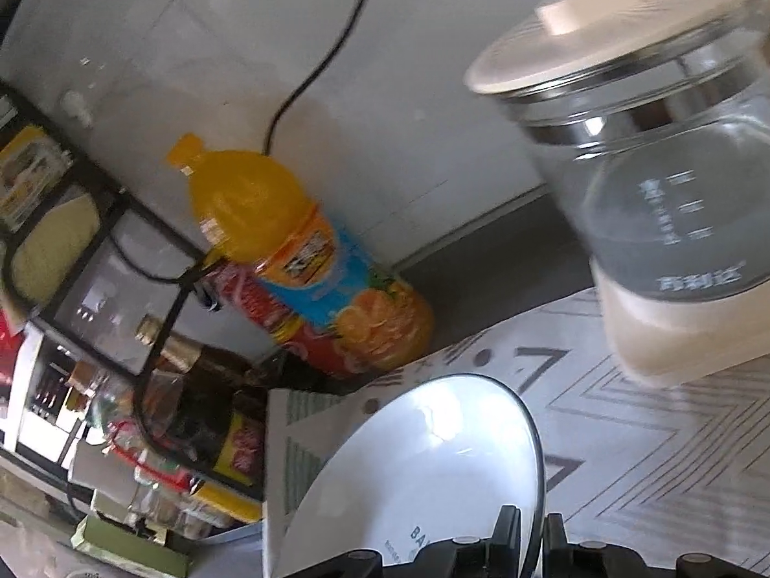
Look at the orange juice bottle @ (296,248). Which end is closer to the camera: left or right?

the left end

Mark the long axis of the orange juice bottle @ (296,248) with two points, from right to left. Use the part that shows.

(420,356) and (178,141)

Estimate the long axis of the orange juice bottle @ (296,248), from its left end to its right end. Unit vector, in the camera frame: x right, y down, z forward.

[0.69, 0.63, 0.36]

